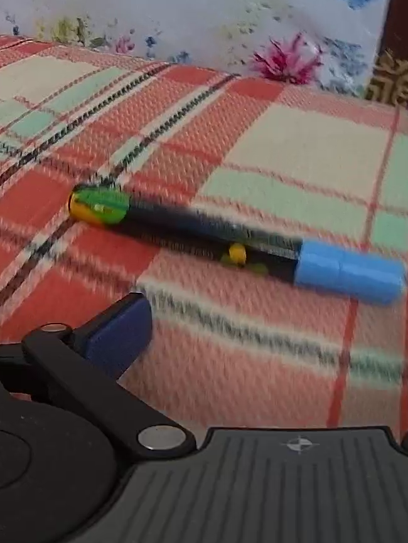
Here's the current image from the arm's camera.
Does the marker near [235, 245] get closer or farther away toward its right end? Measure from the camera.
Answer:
closer
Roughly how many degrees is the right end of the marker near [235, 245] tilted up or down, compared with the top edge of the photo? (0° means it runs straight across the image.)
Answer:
15 degrees down
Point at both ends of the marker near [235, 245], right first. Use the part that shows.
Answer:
[403, 287] and [69, 197]
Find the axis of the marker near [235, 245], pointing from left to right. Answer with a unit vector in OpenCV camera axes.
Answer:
x=0.94, y=0.26, z=-0.21
